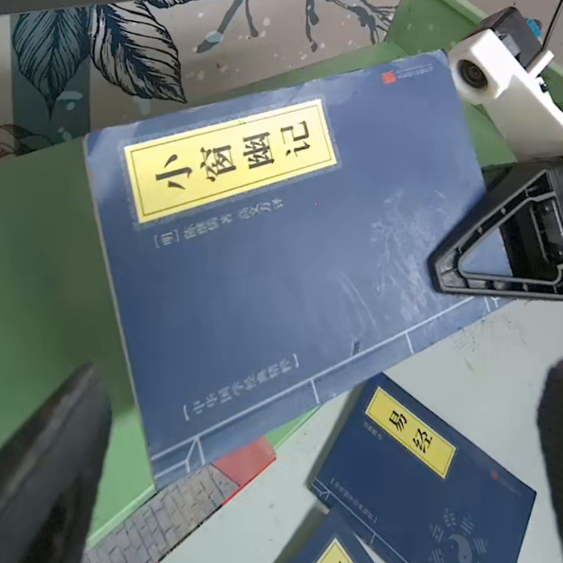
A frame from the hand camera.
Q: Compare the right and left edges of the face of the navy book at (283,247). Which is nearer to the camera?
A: left
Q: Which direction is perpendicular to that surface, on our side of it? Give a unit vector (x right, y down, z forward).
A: x=0.33, y=0.05, z=-0.94
